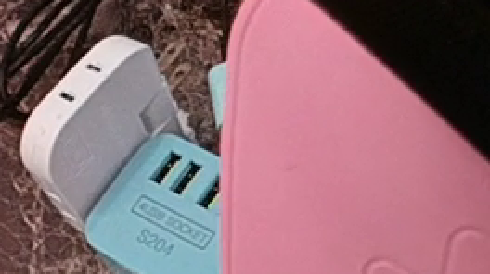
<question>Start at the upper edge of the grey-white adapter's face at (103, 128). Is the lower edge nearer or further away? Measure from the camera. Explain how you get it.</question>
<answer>Normal (right, down, forward): x=0.76, y=0.37, z=-0.54
Result: further away</answer>
